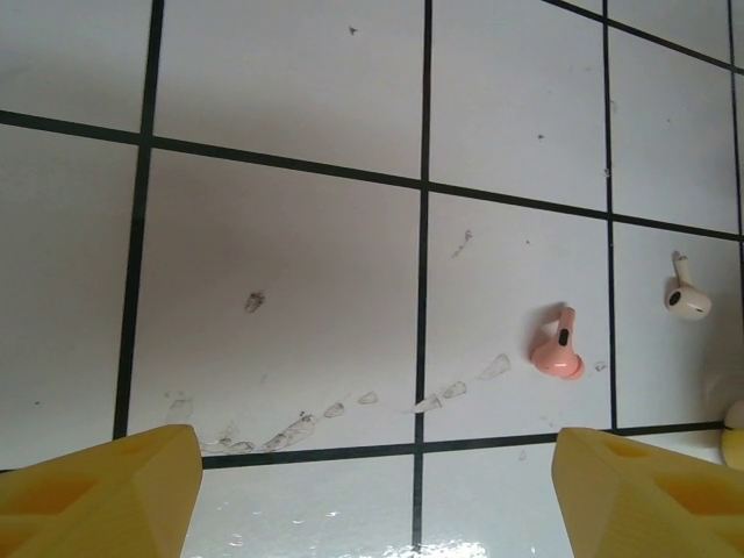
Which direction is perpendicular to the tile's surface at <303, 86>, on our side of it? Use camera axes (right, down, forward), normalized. (0.37, -0.09, -0.92)
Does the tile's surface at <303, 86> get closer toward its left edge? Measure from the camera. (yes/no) Yes
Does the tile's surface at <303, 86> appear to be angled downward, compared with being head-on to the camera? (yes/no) No
